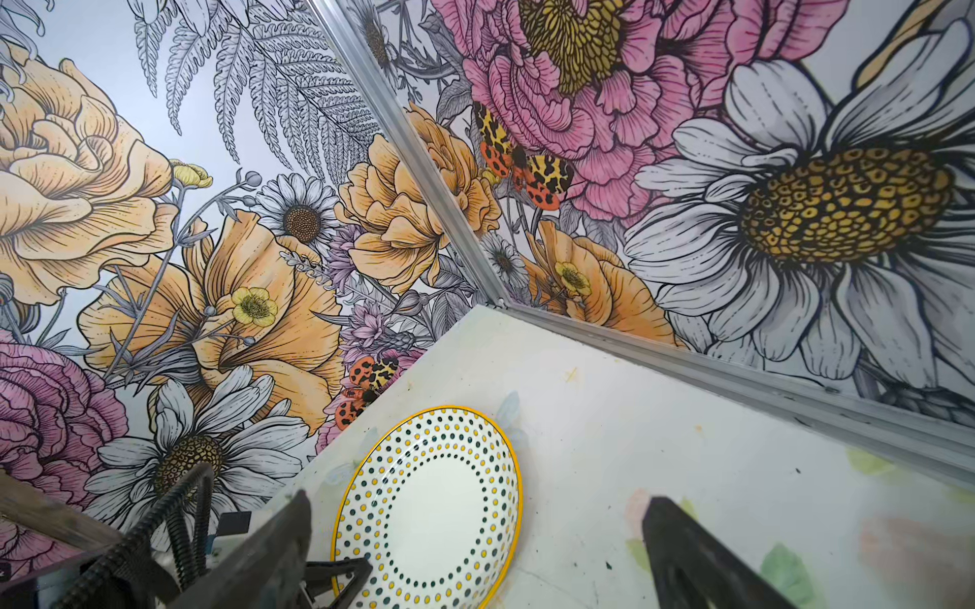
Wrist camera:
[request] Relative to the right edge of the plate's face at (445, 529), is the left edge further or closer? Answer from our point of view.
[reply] further
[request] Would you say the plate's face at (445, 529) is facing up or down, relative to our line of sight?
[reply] up
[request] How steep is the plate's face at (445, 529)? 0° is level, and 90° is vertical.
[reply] 12 degrees
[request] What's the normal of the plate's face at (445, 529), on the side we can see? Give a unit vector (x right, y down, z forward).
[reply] x=-0.37, y=-0.70, z=-0.61
